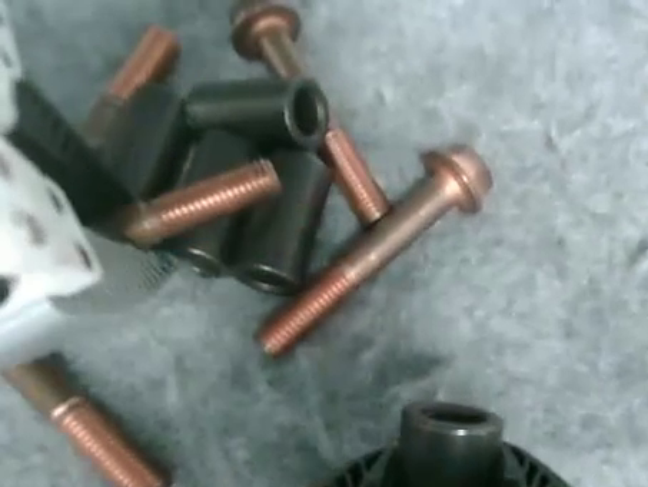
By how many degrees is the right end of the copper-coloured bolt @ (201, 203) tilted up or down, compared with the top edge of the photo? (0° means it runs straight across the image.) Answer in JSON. {"direction": "up", "degrees": 21}
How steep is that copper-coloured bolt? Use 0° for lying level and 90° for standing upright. 1°.
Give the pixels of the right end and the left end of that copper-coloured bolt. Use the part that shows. (276, 174) and (121, 233)
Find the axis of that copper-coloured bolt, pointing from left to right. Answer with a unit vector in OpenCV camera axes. x=0.92, y=-0.40, z=0.05
